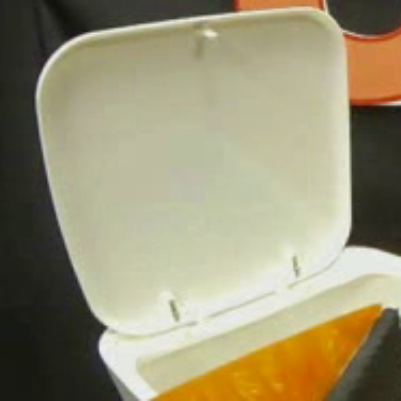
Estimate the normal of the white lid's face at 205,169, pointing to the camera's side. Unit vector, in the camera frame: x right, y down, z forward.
x=0.52, y=0.34, z=-0.78
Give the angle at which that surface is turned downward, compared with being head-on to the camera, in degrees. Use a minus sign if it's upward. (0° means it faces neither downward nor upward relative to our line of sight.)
21
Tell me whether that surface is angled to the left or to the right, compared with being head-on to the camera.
Right
